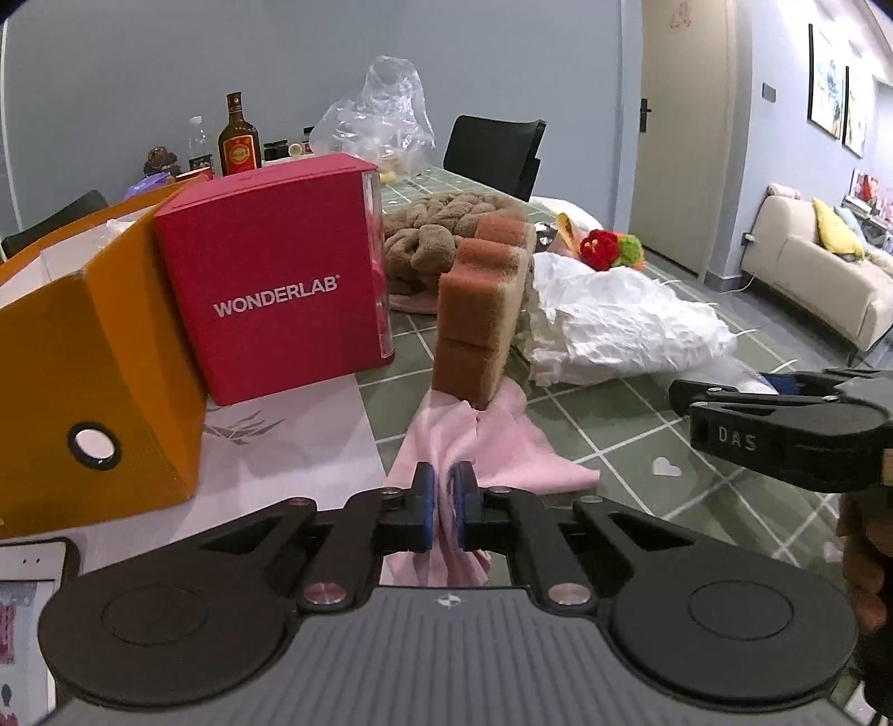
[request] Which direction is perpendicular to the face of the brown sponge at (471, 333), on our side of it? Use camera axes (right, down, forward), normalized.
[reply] (-0.35, 0.45, -0.82)
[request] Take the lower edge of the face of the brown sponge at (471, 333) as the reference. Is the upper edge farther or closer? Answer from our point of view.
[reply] Closer
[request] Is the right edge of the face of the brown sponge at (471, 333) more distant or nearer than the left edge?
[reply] Nearer
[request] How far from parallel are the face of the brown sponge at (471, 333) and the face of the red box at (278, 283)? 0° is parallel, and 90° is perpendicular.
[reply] 44 deg
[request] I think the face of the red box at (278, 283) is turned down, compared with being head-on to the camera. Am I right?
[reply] Yes
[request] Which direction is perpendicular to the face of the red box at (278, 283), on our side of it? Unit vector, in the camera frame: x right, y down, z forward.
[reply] (0.39, 0.53, -0.75)
